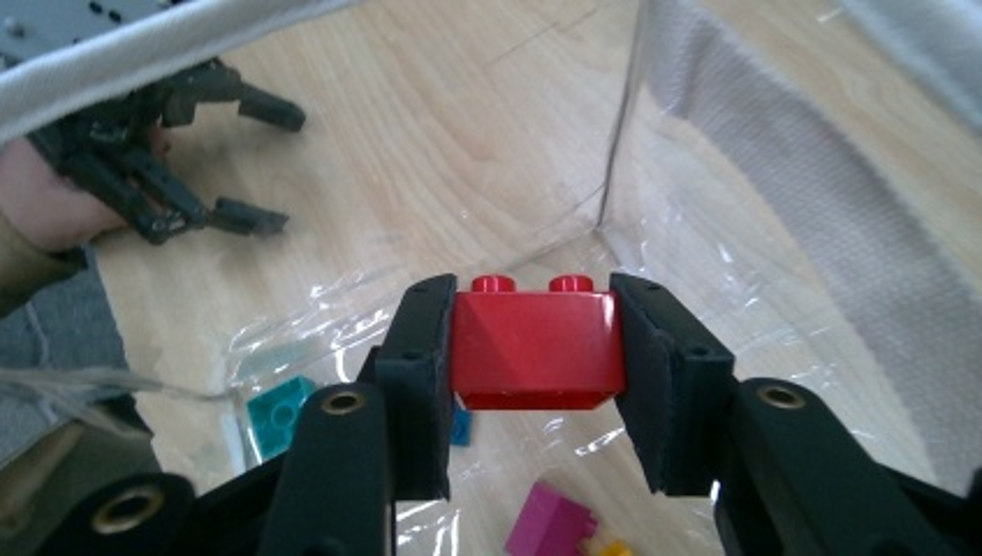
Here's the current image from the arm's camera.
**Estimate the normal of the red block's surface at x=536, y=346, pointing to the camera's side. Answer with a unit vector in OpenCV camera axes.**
(0.01, -0.29, -0.96)

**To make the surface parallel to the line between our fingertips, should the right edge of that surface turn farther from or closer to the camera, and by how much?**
0 degrees

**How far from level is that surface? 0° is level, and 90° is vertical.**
8 degrees

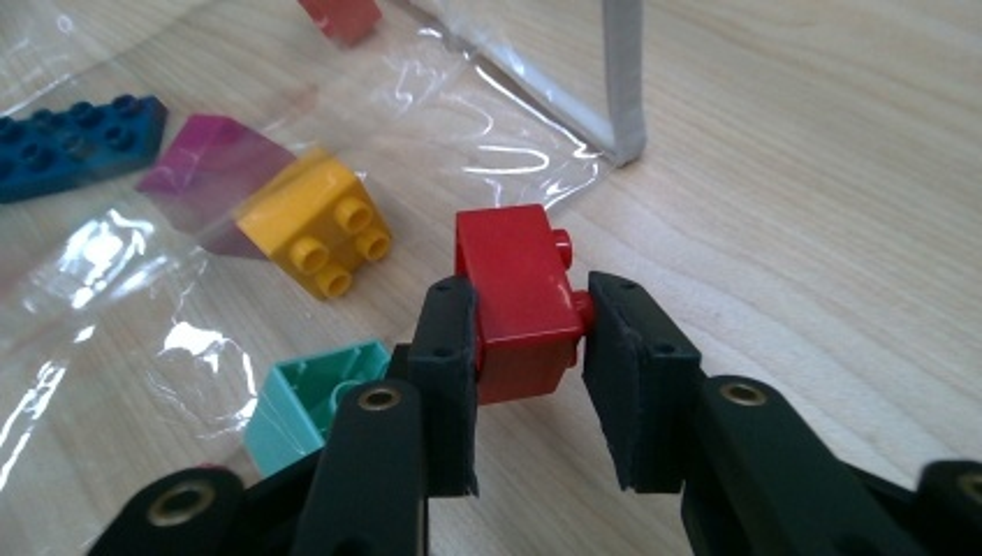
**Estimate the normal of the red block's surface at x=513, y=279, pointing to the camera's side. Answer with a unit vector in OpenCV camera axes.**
(-0.04, -0.60, -0.80)

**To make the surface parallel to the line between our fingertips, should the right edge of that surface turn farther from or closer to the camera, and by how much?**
Turn it 3 degrees farther from the camera

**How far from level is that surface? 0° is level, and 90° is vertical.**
13 degrees

